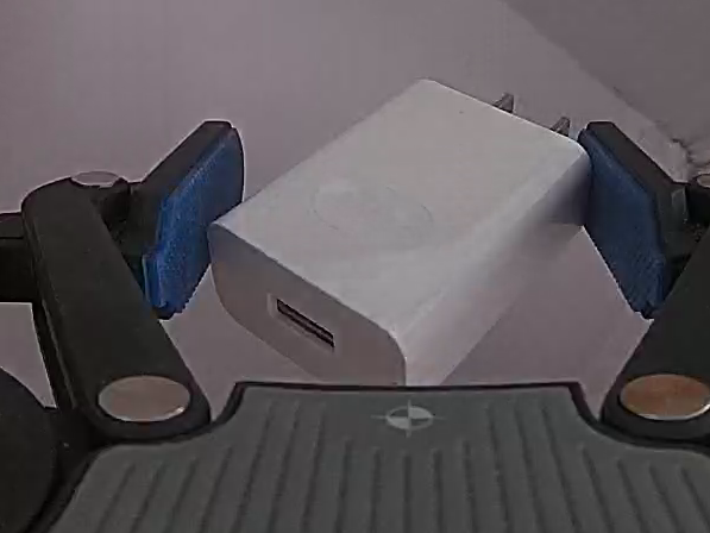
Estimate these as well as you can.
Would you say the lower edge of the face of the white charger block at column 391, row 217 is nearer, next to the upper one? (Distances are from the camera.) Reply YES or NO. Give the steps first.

Normal (right, down, forward): x=0.00, y=-0.65, z=-0.76
Result: YES

